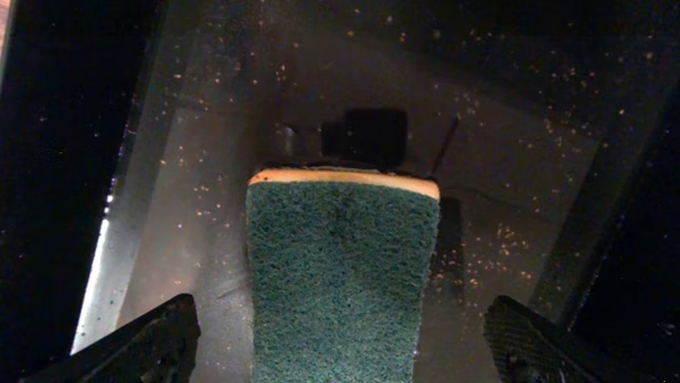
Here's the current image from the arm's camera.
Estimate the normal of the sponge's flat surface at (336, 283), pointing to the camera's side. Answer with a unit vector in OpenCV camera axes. (-0.03, 0.15, -0.99)
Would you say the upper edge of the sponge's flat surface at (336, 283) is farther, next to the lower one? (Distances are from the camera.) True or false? false
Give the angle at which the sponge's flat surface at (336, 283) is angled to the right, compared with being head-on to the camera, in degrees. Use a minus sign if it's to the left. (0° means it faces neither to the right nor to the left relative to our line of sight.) -3
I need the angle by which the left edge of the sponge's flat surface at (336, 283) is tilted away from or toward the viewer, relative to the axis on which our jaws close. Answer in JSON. {"direction": "away", "degrees": 2}
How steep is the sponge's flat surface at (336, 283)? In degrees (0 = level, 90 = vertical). 1 degree
